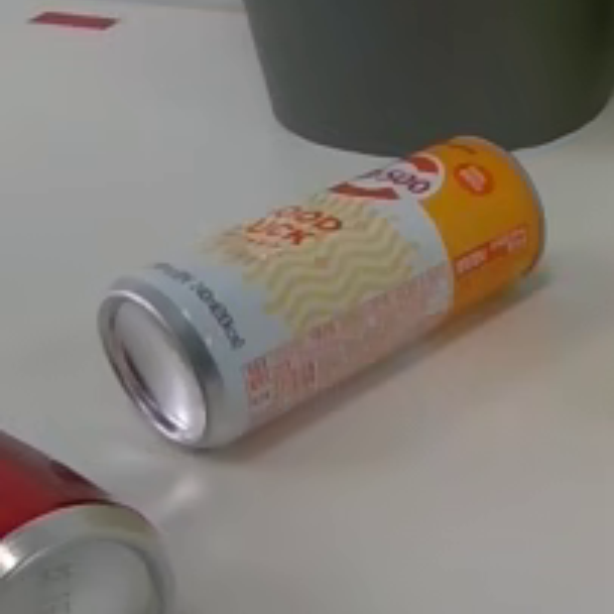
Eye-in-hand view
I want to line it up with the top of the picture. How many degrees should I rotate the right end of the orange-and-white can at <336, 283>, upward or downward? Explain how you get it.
Ends: right <532, 185>; left <125, 389>
Result: turn it 27° downward
